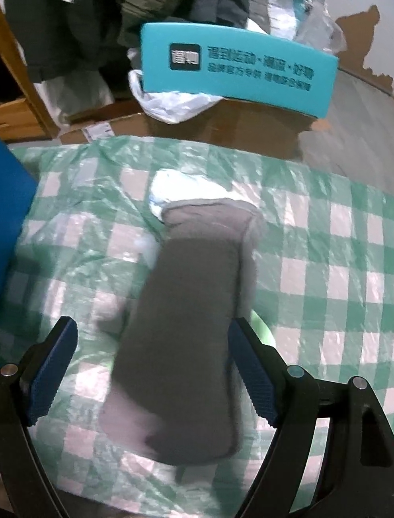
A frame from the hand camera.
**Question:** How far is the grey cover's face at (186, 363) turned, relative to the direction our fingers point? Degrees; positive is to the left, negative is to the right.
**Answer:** 0

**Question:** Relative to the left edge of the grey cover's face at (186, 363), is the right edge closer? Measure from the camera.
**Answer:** No

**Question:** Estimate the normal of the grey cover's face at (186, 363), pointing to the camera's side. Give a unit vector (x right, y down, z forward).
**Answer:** [0.18, -0.26, -0.95]

